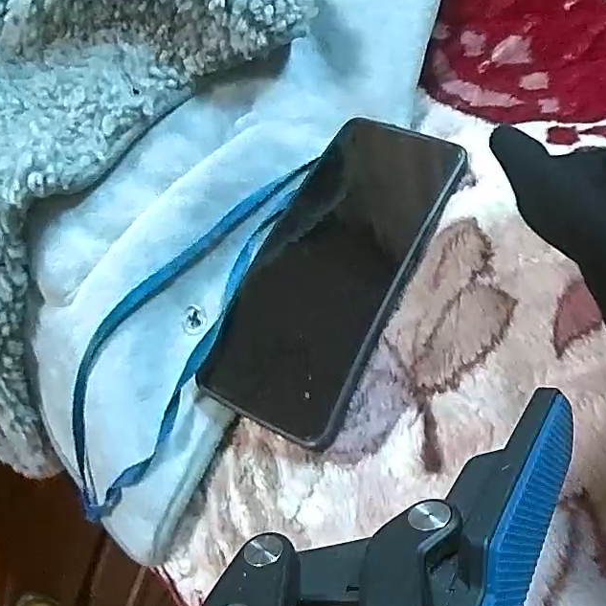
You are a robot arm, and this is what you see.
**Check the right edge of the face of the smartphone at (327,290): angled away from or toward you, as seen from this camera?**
Toward me

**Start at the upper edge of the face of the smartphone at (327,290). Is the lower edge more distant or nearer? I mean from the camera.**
Nearer

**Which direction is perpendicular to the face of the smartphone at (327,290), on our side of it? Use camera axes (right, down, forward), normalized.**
[-0.36, -0.46, -0.81]

